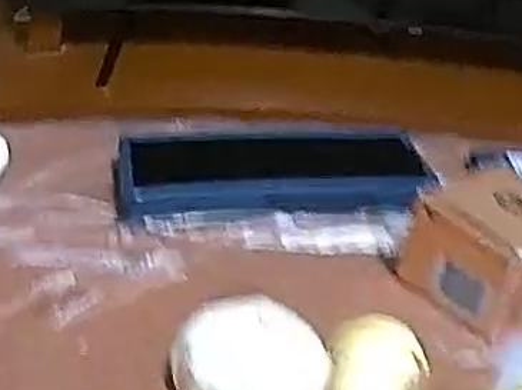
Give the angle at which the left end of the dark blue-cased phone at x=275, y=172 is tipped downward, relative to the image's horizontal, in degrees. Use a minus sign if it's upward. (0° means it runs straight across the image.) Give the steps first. Ends: left x=114, y=177; right x=438, y=174
Result: 1
